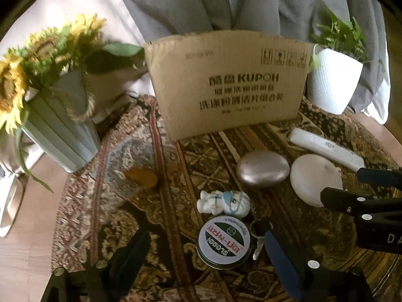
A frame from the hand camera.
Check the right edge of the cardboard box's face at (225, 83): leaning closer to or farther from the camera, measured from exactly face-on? Farther
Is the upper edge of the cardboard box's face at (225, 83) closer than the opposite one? Yes
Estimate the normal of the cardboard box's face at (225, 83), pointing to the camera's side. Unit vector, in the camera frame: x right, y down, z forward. x=0.23, y=0.67, z=-0.71
